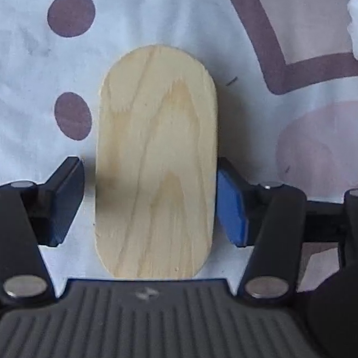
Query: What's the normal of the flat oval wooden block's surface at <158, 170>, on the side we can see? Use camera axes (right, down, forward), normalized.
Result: [0.04, 0.12, -0.99]
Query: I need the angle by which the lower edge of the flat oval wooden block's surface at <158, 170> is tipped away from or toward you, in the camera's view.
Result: Away by 6°.
